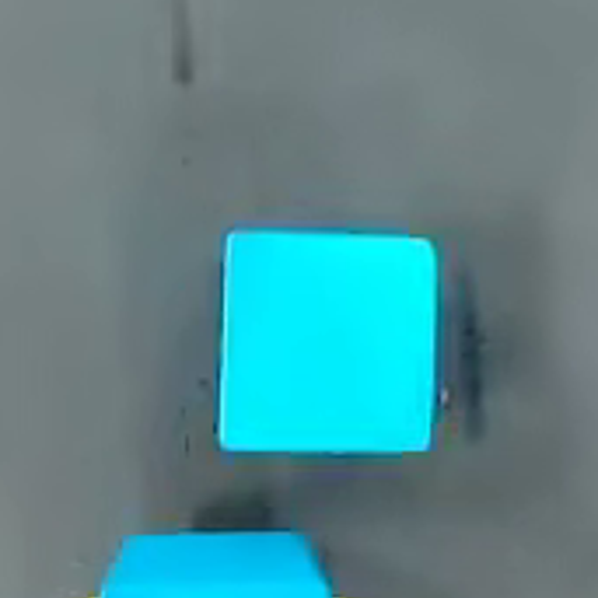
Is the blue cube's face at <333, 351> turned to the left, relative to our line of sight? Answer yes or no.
no
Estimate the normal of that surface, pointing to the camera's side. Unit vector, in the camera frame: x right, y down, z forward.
[0.09, -0.07, -0.99]
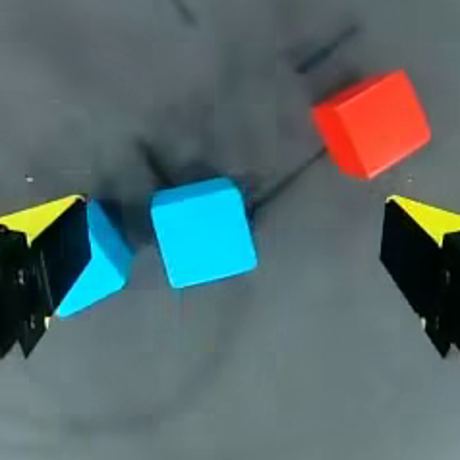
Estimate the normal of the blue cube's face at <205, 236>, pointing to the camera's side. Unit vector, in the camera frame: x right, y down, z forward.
[0.11, 0.27, -0.96]
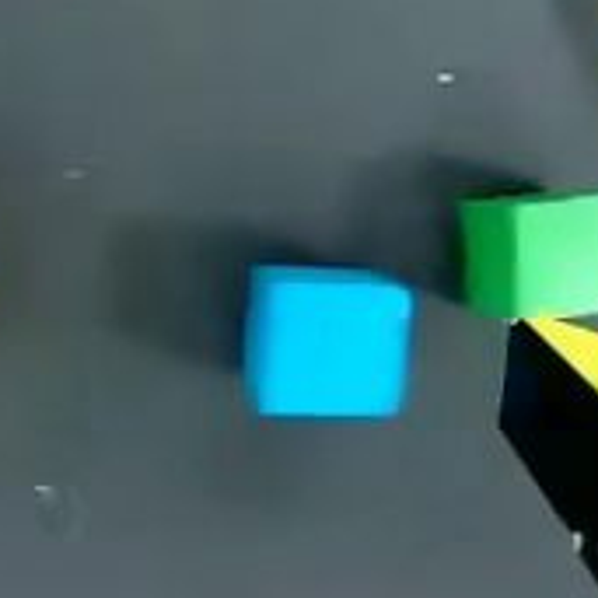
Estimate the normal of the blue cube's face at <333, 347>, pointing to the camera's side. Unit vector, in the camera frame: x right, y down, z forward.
[0.17, 0.11, -0.98]
